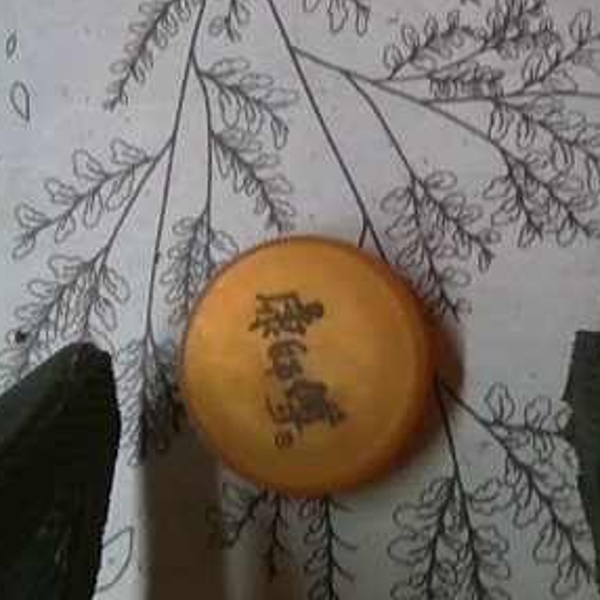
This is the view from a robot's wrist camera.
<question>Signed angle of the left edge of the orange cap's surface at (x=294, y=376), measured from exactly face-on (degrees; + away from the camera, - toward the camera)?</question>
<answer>9</answer>
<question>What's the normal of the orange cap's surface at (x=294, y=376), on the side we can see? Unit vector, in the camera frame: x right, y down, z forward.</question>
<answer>x=-0.16, y=-0.09, z=-0.98</answer>
